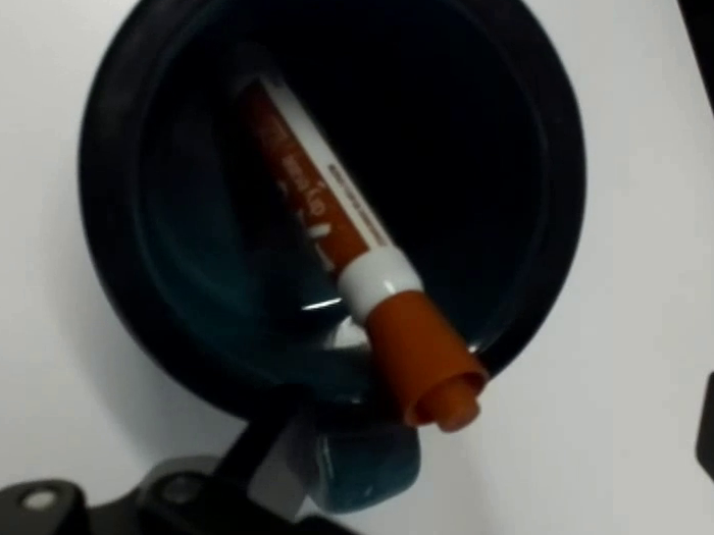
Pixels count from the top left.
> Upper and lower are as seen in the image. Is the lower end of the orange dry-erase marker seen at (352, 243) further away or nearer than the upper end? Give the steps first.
Ends: lower (463, 427); upper (235, 50)
Axis, upper to lower (right, down, forward): x=0.42, y=0.70, z=-0.58
Result: Nearer.
